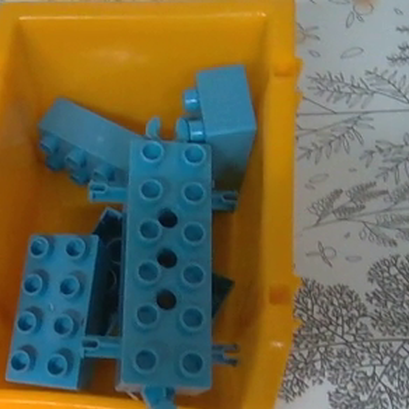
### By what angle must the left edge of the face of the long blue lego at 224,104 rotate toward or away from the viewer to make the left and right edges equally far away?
turn it away from the viewer by 4 degrees

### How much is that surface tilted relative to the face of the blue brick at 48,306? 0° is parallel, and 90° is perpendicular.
7 degrees

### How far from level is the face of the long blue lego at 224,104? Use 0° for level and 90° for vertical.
1 degree

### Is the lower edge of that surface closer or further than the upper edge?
closer

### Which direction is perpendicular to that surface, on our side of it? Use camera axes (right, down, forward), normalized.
x=0.05, y=-0.48, z=-0.88

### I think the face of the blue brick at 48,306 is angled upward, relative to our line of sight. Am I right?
yes

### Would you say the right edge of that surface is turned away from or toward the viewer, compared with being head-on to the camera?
toward the viewer

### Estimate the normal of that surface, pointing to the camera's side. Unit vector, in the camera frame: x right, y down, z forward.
x=-0.07, y=-0.44, z=-0.90

